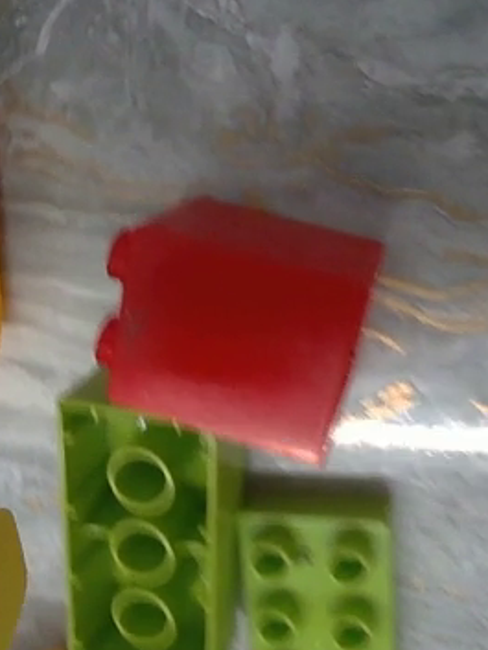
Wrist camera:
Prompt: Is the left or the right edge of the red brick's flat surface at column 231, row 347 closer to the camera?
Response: the right edge

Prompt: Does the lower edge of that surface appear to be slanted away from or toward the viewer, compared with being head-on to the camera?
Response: away from the viewer

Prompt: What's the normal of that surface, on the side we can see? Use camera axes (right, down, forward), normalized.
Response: x=-0.26, y=0.30, z=-0.92

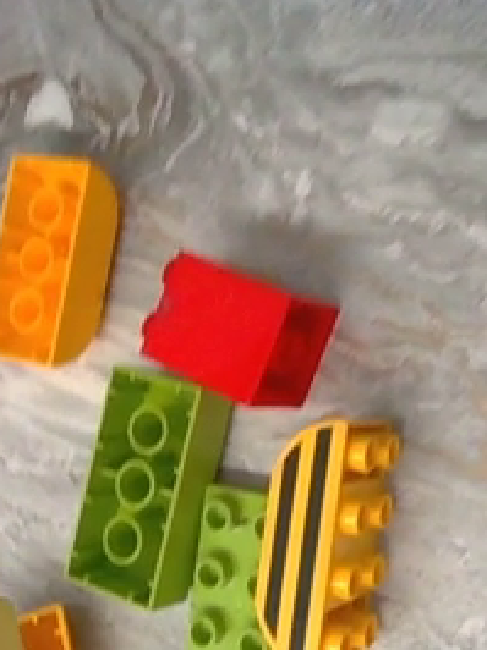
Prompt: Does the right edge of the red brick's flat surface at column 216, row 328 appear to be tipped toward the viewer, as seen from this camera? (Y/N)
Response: Y

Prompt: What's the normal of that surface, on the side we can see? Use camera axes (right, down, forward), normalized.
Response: x=-0.48, y=-0.10, z=-0.87

